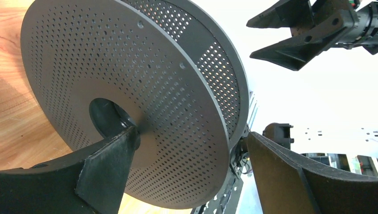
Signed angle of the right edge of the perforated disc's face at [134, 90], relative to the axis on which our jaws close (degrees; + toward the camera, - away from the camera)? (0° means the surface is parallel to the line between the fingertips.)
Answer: 23
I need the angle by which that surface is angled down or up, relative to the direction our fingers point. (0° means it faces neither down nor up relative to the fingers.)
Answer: Up by 20 degrees
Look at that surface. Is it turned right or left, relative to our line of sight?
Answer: Left
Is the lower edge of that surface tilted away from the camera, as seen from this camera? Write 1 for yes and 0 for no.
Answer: 1
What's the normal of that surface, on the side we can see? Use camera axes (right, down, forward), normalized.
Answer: (-0.42, 0.45, -0.79)
